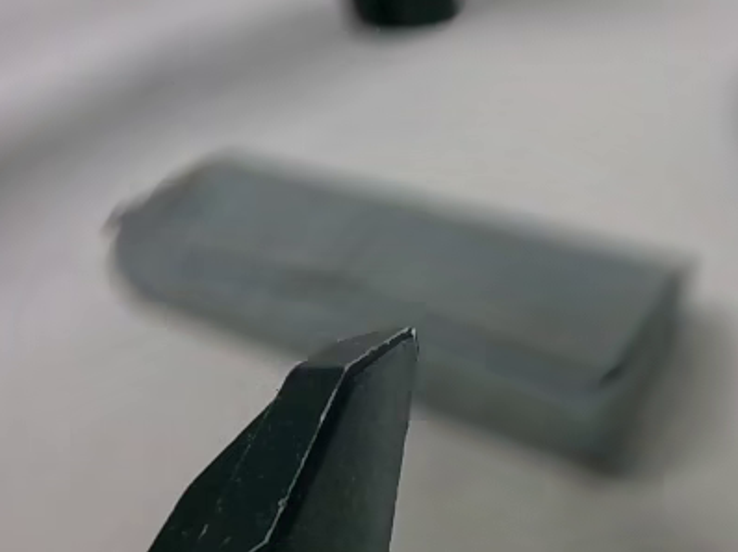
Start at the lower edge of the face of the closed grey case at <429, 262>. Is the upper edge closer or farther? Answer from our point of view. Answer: farther
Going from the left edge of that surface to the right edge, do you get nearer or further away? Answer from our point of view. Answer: nearer
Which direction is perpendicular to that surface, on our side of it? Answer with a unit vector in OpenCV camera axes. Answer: (-0.22, -0.78, -0.59)
